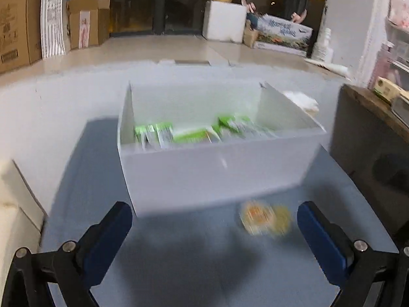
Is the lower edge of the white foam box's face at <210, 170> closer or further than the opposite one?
Further
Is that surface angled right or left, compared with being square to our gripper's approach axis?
Right
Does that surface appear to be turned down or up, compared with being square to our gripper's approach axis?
Down
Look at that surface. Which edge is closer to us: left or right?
Left
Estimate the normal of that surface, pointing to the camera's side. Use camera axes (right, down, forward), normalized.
x=0.26, y=0.65, z=-0.71
